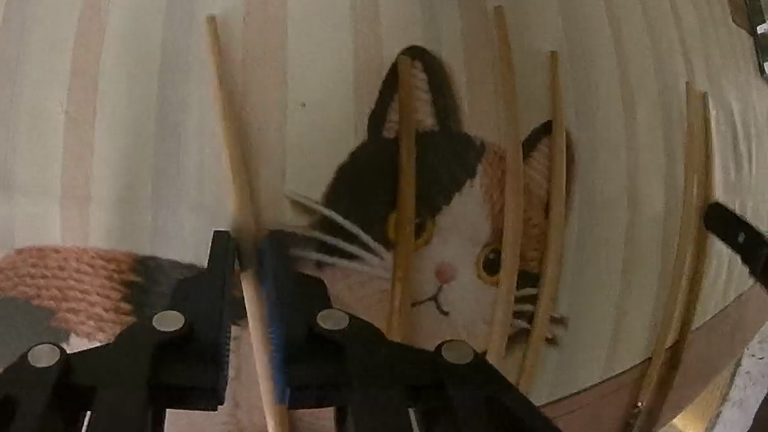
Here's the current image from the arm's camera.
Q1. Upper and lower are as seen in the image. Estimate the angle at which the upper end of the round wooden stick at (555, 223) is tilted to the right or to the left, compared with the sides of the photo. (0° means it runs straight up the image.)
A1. 5 degrees right

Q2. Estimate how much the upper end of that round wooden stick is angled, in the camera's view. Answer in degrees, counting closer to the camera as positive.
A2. 4

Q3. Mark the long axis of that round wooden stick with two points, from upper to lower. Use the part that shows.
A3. (551, 51) and (523, 393)

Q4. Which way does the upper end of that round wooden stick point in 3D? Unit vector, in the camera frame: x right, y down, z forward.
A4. x=0.07, y=-1.00, z=-0.06

